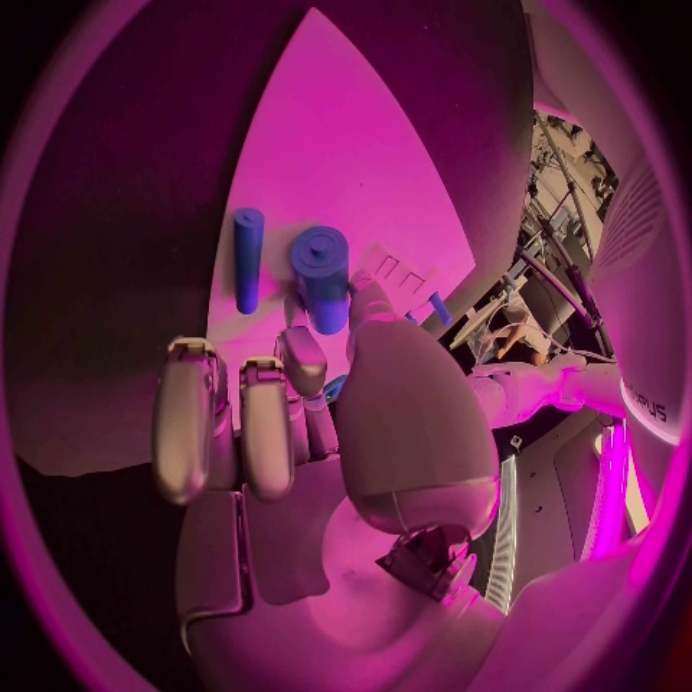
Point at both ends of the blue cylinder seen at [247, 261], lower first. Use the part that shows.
[247, 313] and [249, 208]
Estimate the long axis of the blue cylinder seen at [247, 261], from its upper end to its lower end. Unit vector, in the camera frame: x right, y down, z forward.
[-0.36, 0.58, 0.73]
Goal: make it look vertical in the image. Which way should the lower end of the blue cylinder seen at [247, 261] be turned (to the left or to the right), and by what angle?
turn it right by 1 degree
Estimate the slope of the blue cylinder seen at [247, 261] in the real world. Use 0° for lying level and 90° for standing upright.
2 degrees
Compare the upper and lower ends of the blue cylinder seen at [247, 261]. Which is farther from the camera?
lower
